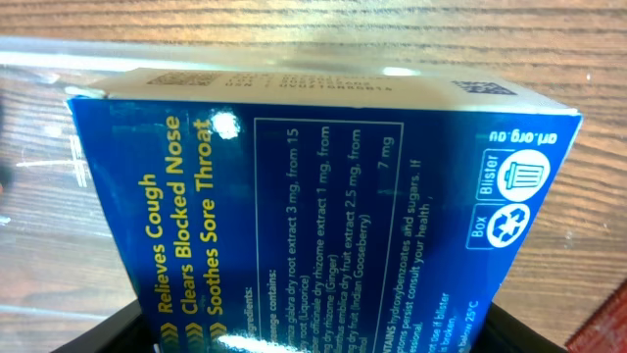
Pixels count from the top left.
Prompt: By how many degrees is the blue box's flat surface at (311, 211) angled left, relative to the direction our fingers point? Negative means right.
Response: 0

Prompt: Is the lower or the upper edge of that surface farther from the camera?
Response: the lower edge

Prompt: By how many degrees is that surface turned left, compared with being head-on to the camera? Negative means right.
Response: 0

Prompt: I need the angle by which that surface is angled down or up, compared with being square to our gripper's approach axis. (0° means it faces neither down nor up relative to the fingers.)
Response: 3 deg up

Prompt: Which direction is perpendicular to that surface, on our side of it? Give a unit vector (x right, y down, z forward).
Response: (0.01, 0.37, -0.93)

